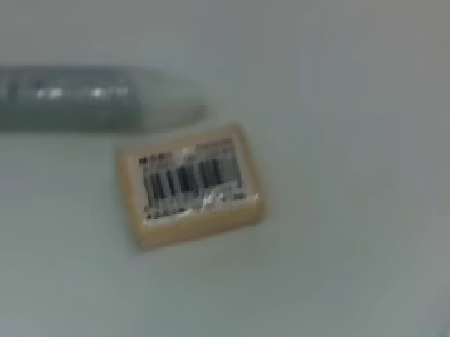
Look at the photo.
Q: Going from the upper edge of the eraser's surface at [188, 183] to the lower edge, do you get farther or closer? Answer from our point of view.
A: closer
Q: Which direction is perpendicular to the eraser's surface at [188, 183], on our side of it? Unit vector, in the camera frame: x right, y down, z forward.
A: [0.04, -0.35, -0.93]
